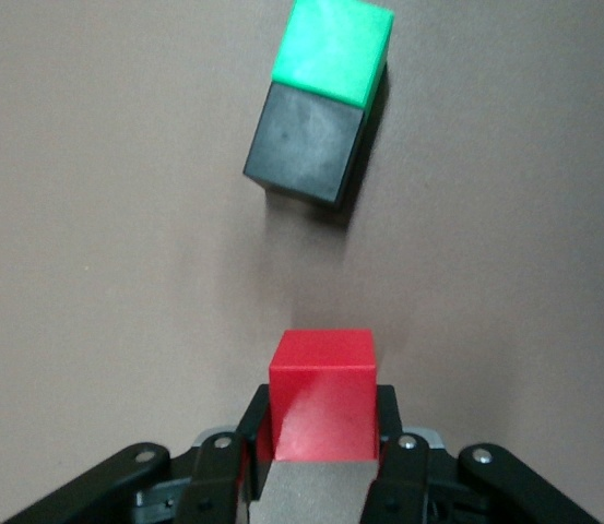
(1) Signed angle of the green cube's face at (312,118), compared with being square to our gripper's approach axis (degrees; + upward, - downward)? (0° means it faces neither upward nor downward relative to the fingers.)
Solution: 2
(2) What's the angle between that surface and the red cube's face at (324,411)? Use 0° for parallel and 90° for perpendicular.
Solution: 5°
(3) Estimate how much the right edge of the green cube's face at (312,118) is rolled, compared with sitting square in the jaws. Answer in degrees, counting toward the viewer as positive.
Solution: 0
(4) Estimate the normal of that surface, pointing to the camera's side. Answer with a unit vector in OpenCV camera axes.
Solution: [-0.13, 0.05, -0.99]
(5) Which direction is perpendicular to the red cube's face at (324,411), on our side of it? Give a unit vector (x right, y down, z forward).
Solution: [-0.14, 0.12, -0.98]
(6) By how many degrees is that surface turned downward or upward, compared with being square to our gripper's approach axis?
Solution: Down by 3°
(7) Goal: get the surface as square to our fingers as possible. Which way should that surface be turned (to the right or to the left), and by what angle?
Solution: Turn it right by 2°
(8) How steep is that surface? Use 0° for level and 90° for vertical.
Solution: 6°
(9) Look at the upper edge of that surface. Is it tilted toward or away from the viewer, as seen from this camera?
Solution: Toward
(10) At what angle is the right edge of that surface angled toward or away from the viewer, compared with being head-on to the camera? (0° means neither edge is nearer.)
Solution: Toward by 6°
